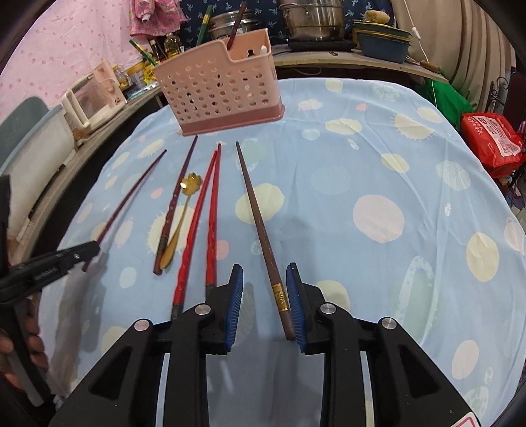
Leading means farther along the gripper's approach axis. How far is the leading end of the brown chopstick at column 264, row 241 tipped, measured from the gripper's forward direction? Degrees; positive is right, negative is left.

-16

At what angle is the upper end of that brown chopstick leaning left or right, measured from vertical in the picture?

16 deg left

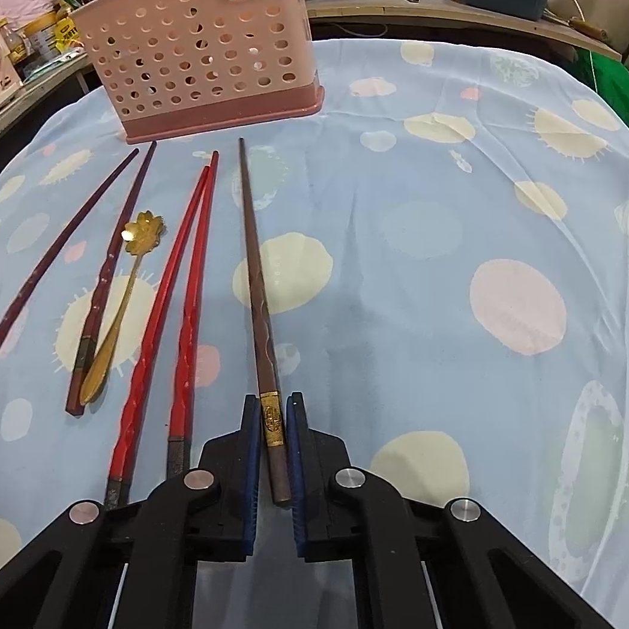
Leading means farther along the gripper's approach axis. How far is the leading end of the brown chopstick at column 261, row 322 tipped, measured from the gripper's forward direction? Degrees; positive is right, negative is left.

-8

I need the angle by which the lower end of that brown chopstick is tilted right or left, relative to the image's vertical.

7 deg right

